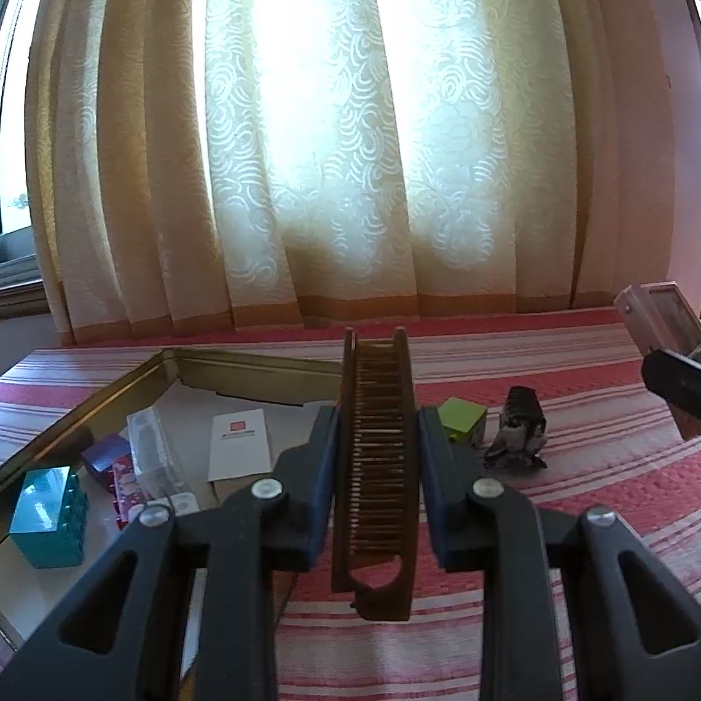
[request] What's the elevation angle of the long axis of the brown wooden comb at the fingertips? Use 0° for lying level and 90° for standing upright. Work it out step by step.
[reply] Ends: lower (x=377, y=620); upper (x=377, y=328)
Axis, upper to lower (right, down, forward): x=-0.05, y=0.80, z=-0.59
Up: x=-0.05, y=-0.91, z=-0.41
Result: 29 degrees.
